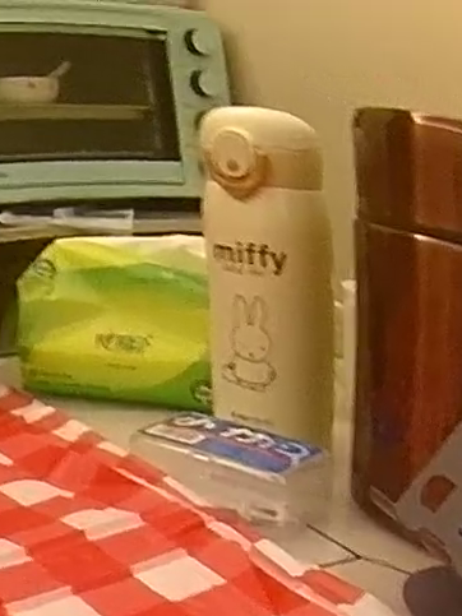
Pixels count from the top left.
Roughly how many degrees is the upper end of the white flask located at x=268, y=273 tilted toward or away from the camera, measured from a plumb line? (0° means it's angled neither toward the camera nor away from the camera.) 0°
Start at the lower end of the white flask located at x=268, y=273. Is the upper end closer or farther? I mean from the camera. closer
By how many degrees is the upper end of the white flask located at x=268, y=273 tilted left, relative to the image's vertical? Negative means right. 6
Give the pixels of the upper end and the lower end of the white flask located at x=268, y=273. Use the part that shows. x=245, y=106 and x=279, y=443
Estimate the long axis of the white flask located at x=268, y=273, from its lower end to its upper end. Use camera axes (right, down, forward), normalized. (-0.03, -0.98, -0.18)
